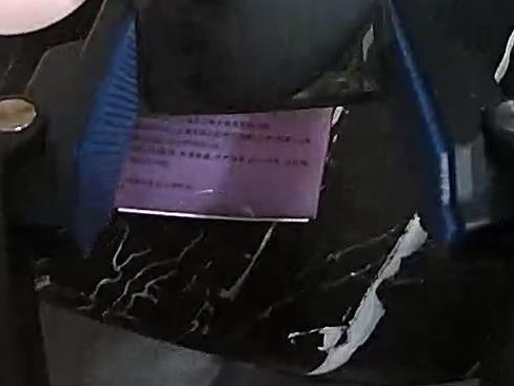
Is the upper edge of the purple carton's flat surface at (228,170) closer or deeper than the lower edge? Closer
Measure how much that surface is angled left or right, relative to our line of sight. 9° right
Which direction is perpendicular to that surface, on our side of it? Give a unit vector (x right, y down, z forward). x=0.19, y=0.43, z=-0.88
